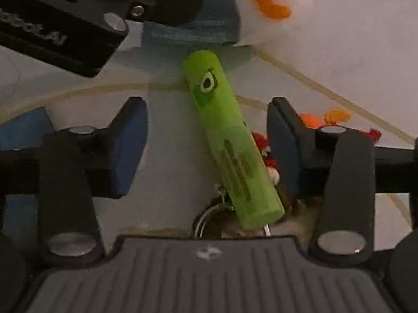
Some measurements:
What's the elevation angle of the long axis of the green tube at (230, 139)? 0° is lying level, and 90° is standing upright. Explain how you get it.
Ends: lower (265, 226); upper (195, 51)
Axis, upper to lower (right, down, forward): (0.30, 0.85, -0.43)
Up: (0.01, -0.30, -0.95)
Result: 9°
